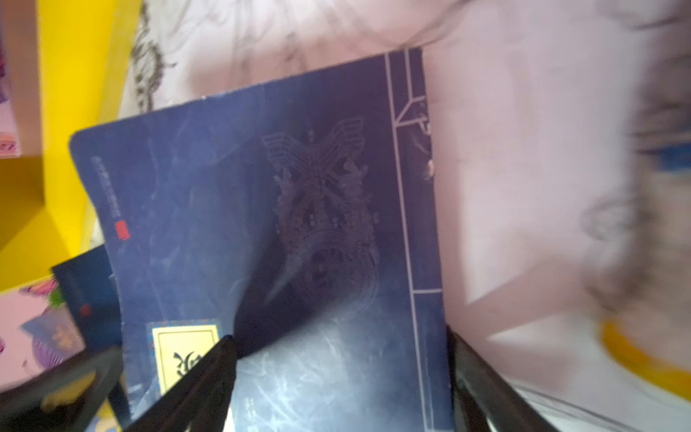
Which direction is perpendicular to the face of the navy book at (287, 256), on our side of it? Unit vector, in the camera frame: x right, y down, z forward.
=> (-0.17, 0.18, -0.97)
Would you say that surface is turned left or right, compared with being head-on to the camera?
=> left
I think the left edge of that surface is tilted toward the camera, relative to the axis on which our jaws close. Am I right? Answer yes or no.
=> no
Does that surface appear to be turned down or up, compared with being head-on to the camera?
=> down
